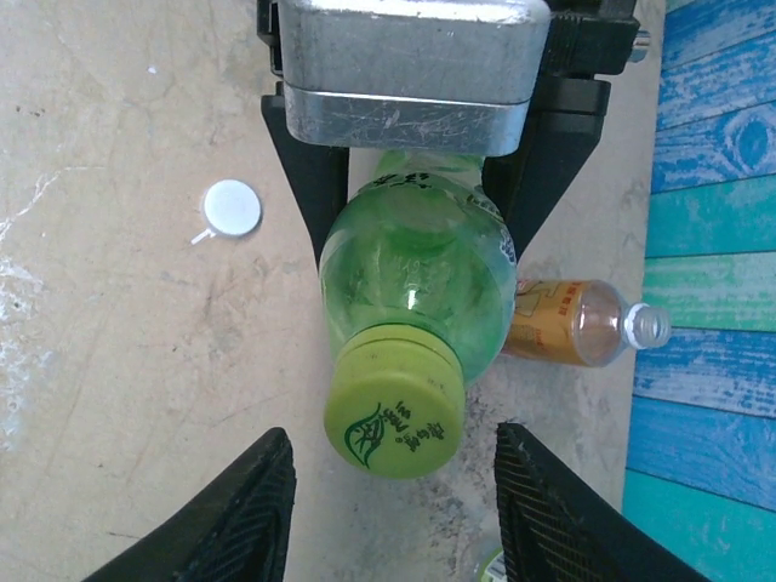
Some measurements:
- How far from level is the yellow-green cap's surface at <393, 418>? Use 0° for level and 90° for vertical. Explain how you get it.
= Normal (right, down, forward): x=-0.10, y=0.43, z=-0.90
Up: x=0.55, y=-0.02, z=-0.83
Result: 47°
